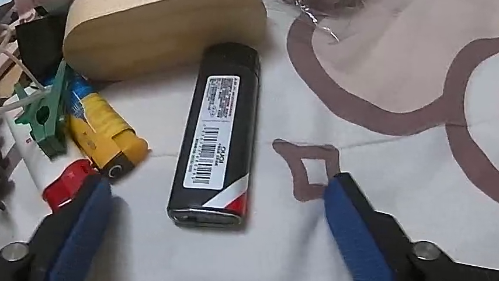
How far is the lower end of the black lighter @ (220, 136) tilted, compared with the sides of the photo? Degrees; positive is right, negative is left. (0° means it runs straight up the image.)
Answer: -8
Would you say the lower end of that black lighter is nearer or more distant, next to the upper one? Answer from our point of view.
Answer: nearer
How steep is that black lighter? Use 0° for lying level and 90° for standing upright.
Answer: 0°
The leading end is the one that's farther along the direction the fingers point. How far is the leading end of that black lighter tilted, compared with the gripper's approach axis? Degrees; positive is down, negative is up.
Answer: -32
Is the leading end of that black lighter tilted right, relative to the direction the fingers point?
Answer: yep
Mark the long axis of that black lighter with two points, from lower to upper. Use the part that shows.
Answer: (207, 229) and (233, 43)
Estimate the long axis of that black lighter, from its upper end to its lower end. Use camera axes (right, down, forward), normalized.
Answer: (-0.06, 0.82, -0.57)
